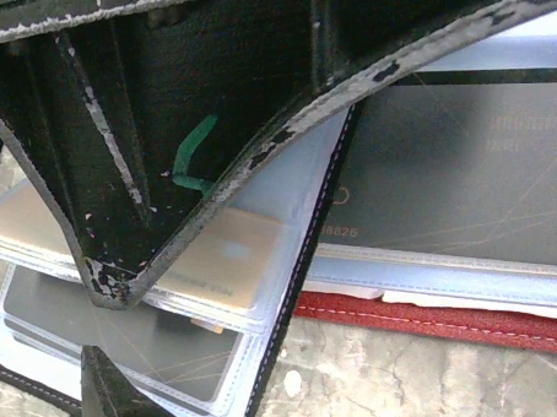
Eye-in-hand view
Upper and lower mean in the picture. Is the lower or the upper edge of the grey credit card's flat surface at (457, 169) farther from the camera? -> The upper edge
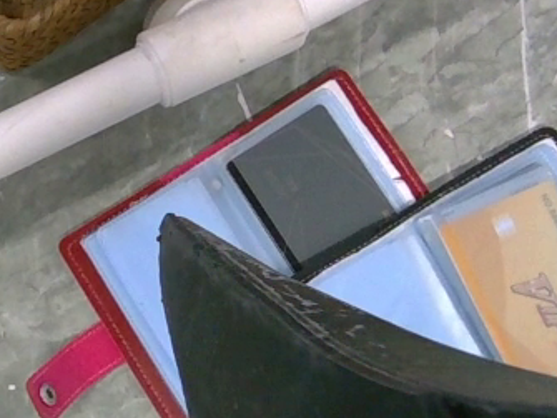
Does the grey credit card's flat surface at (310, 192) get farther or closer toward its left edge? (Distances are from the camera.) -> Closer
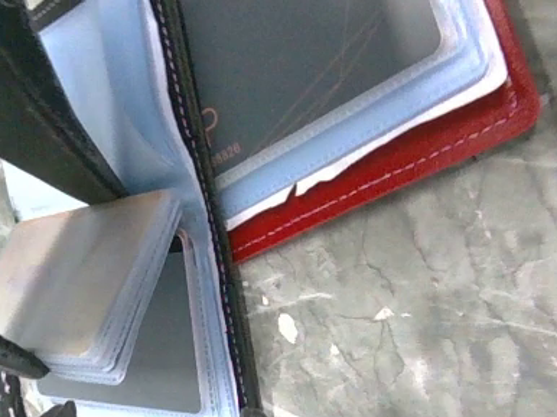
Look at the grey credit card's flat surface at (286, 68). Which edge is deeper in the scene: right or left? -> The left edge
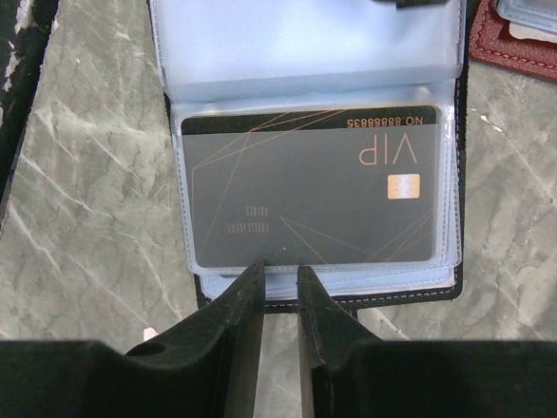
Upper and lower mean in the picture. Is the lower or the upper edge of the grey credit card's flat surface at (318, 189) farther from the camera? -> The lower edge
